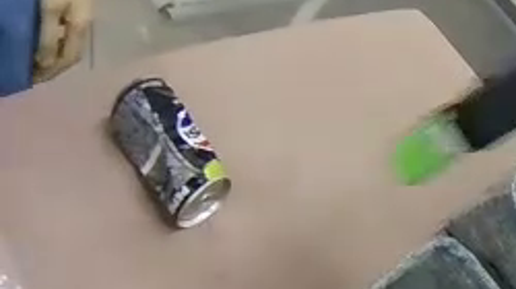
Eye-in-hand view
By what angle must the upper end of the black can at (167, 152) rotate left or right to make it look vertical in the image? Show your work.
Ends: upper (127, 87); lower (210, 216)
Result: turn it right by 33°
